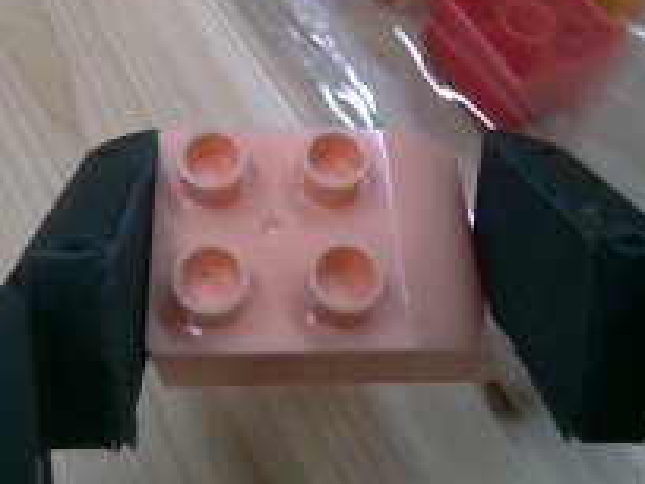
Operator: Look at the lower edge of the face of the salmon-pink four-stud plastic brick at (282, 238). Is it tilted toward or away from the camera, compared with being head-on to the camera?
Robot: toward
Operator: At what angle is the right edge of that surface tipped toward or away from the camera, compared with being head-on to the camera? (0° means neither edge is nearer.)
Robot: away by 2 degrees
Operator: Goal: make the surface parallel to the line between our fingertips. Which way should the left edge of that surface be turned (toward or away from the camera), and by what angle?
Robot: 0 degrees
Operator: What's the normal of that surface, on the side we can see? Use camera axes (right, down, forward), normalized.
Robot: (0.08, -0.43, -0.90)
